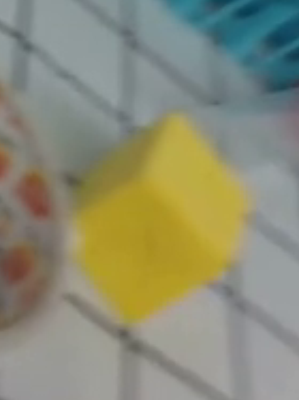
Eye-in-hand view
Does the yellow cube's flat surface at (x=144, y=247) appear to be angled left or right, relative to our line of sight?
left
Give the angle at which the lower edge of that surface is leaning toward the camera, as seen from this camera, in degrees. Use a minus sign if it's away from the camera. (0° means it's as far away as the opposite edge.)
-31
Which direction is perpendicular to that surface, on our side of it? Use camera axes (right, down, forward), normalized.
x=-0.25, y=0.47, z=-0.84
